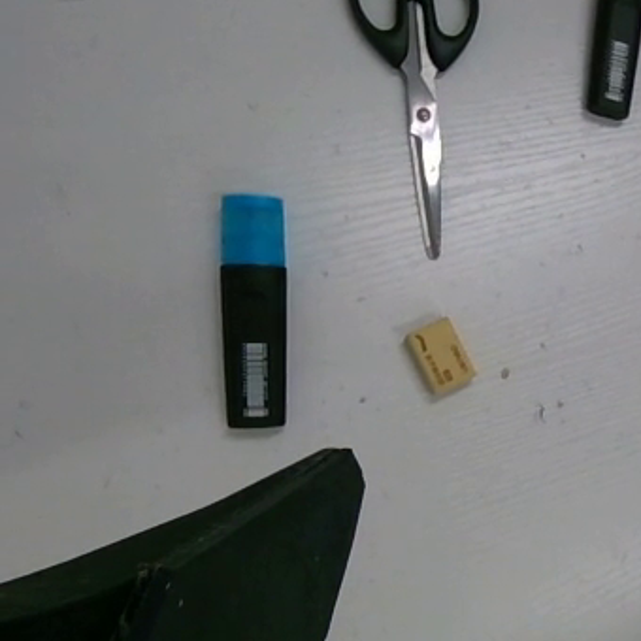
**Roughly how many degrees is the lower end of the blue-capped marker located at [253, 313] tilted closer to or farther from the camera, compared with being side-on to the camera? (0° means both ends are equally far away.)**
closer to the camera by 7°

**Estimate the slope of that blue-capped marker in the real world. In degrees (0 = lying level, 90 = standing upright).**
2°

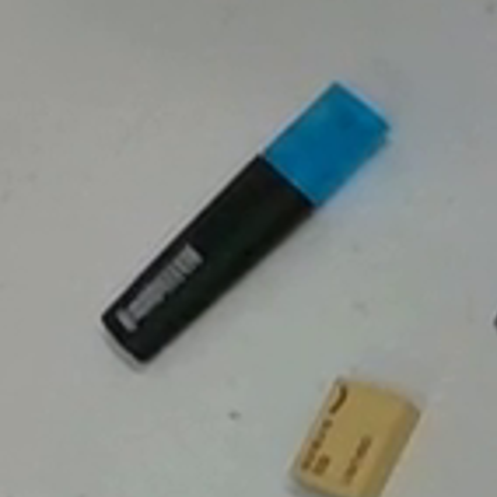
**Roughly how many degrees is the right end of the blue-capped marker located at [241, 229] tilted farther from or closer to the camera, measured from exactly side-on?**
0°

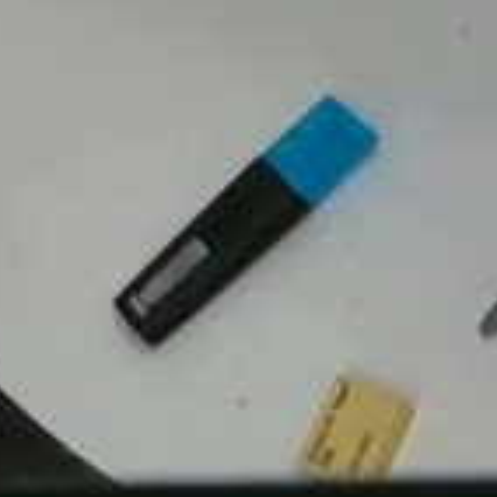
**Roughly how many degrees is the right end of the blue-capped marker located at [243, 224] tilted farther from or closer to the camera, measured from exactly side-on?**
closer to the camera by 1°

